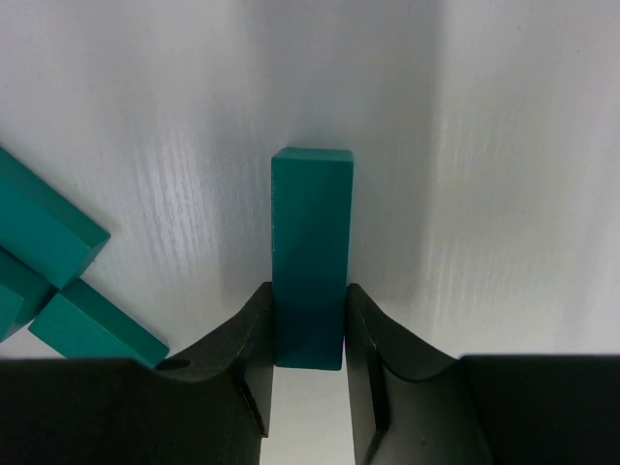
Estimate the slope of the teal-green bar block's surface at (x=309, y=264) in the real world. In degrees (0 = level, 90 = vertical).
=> 1°
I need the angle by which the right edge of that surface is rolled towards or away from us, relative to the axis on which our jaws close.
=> 3° towards
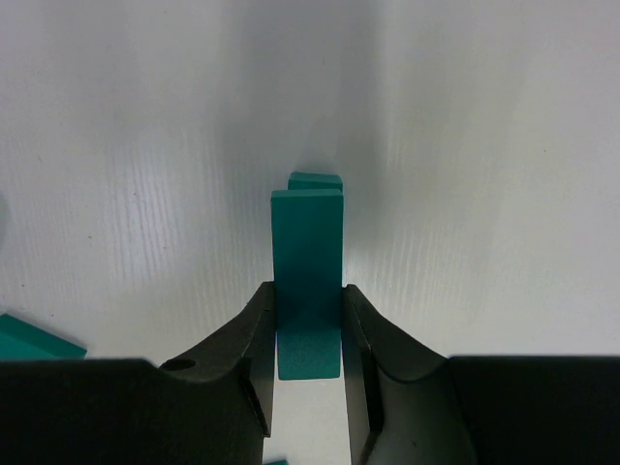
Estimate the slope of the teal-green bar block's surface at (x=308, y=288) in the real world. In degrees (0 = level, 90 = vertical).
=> 3°
